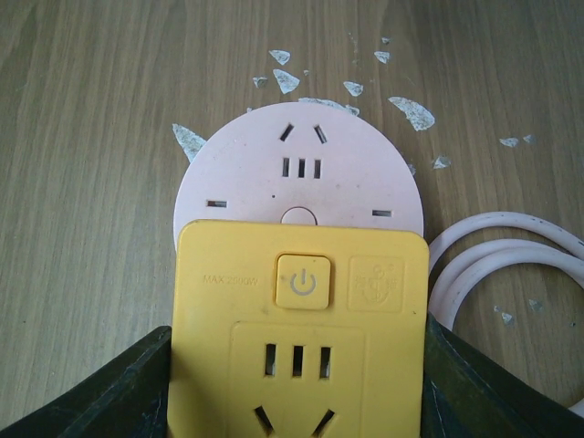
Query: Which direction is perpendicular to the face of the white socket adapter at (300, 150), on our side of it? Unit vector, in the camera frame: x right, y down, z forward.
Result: x=-0.01, y=-0.10, z=-1.00
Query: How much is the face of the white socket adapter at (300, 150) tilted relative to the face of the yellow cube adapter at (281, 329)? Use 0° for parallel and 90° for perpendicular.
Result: 2 degrees.
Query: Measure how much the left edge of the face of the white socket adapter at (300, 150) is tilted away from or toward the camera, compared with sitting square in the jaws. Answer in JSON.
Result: {"direction": "none", "degrees": 0}
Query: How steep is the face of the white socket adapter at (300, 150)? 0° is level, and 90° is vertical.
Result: 10 degrees.
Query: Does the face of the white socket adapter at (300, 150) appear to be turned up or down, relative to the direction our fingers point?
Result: Up.
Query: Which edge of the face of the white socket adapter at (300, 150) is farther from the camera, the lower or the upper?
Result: The upper edge.
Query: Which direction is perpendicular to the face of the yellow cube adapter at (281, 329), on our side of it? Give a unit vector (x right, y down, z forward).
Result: x=0.01, y=-0.07, z=-1.00
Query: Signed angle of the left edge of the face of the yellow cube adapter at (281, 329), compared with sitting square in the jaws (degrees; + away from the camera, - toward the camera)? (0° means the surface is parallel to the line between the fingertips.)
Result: -1
